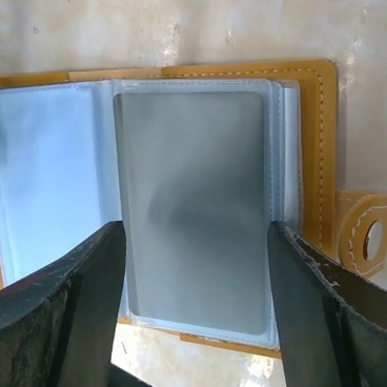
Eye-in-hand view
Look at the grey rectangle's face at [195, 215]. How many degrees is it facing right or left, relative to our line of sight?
24° left
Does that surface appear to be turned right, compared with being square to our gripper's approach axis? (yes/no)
No
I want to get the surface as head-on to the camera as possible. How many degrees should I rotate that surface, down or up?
Turn it 16° up
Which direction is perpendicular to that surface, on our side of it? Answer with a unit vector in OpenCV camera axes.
(-0.40, 0.21, -0.89)
